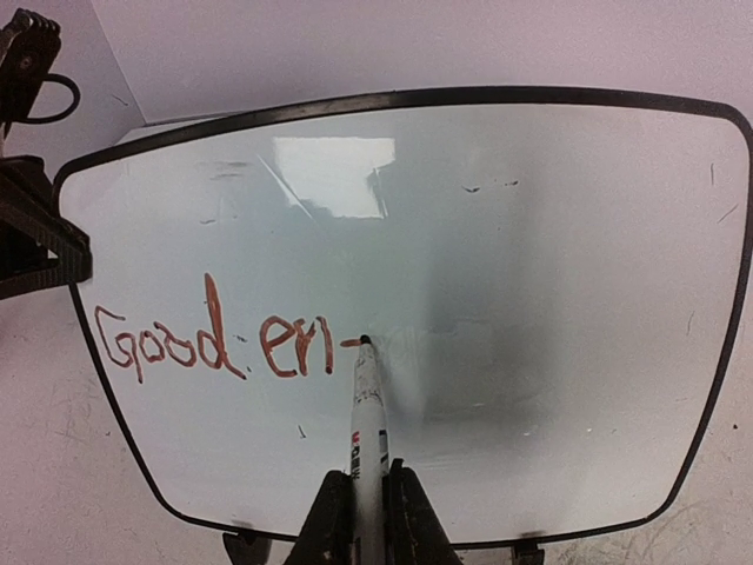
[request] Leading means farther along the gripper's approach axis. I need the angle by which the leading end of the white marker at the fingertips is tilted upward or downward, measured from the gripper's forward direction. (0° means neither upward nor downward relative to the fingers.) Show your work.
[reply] Ends: upper column 367, row 336; lower column 369, row 564
Axis, lower to upper (right, down, forward): [-0.03, -0.38, 0.93]
Fingers: [-0.02, -0.44, 0.90]
Result: down by 4°
